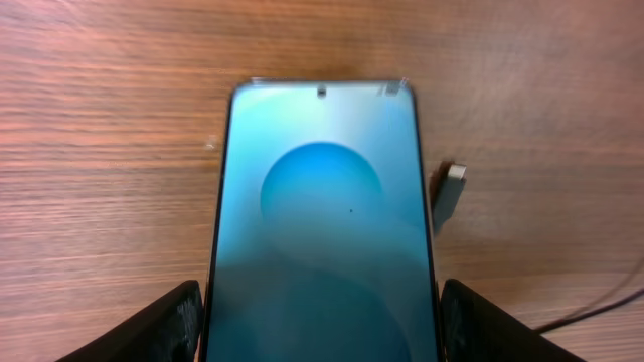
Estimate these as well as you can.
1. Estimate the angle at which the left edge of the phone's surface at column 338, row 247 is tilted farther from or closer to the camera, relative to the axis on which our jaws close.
Closer by 1 degree
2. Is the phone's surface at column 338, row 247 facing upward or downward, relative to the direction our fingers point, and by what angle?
Up by 36 degrees
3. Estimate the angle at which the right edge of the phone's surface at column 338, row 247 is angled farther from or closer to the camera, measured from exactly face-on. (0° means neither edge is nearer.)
Farther by 4 degrees
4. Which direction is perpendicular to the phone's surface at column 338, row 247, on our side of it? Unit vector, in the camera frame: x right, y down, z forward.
x=0.01, y=-0.18, z=-0.98
